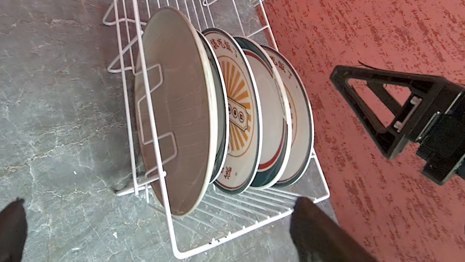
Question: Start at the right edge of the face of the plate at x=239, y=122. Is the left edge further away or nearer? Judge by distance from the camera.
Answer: Further away

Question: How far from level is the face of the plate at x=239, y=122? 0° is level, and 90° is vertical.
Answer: 73 deg

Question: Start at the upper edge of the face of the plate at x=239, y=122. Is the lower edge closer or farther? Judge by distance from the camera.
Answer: Farther

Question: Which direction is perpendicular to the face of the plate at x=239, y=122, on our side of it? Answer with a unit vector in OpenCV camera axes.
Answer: (-0.79, 0.10, -0.61)

